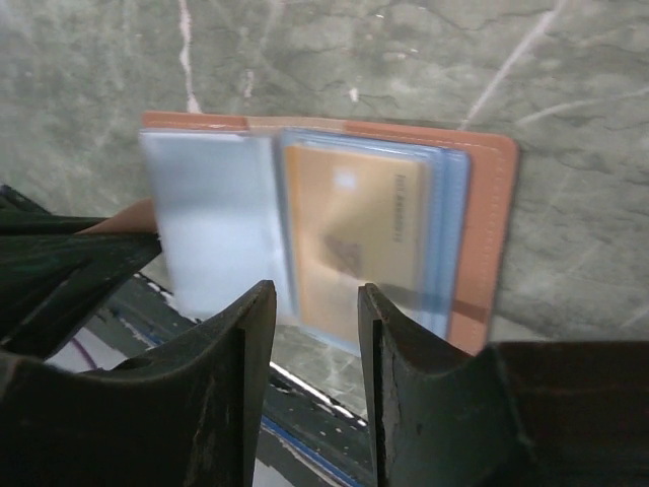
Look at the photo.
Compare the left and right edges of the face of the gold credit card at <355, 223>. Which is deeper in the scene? Left.
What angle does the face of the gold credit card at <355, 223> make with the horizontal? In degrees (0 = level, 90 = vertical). 3 degrees.
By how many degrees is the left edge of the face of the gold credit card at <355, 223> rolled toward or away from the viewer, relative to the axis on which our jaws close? 29 degrees away.
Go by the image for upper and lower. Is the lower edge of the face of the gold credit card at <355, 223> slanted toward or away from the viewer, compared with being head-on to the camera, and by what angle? 24 degrees away.
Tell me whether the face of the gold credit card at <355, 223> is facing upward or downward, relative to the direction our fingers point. Up.
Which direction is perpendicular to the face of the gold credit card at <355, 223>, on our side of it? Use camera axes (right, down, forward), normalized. x=-0.51, y=0.40, z=-0.76
